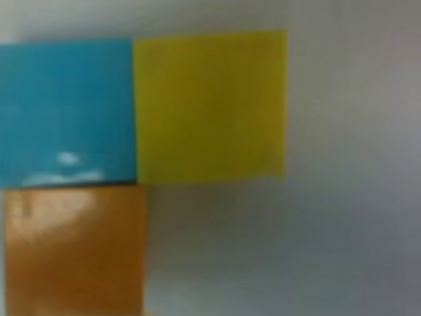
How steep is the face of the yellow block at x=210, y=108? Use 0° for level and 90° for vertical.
2°.
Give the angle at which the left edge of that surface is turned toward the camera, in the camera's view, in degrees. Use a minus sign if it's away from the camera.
7
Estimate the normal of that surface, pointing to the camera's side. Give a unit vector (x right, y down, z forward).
x=0.13, y=0.06, z=-0.99
